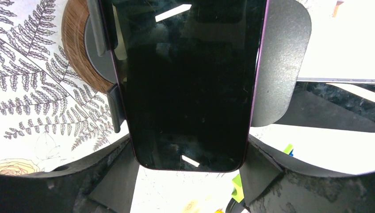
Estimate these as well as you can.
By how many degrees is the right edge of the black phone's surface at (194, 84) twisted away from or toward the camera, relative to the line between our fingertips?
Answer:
Toward by 3 degrees
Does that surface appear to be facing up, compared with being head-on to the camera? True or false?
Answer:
False
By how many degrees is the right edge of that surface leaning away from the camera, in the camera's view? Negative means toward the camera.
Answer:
-2
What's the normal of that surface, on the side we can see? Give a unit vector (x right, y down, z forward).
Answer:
[-0.07, 0.49, -0.87]
